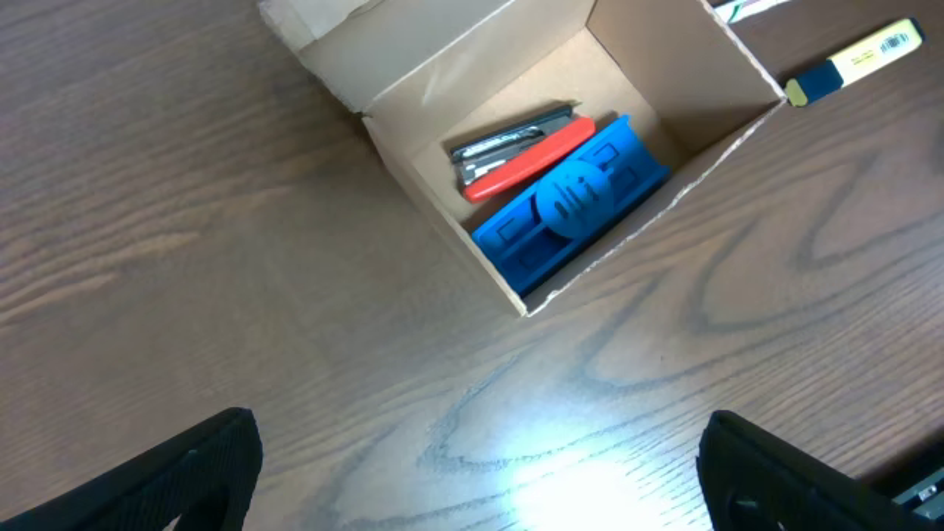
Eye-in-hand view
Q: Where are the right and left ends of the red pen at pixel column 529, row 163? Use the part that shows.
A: column 595, row 123 and column 466, row 200
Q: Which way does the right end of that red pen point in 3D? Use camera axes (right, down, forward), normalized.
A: x=0.85, y=-0.52, z=0.06
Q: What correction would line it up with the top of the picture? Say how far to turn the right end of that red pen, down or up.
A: turn it down by 31°
